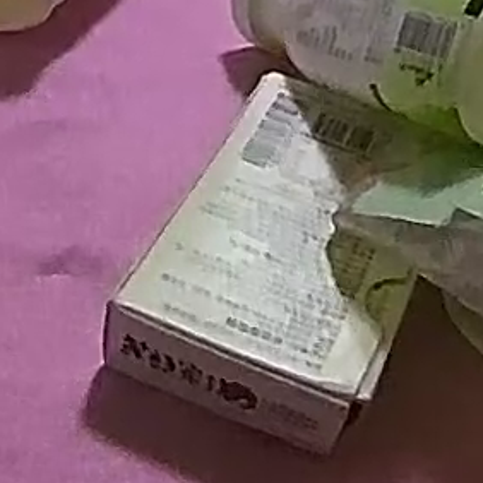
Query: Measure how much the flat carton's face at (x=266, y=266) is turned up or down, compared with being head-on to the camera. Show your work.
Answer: Normal (right, down, forward): x=0.13, y=-0.66, z=-0.74
Result: up by 40 degrees
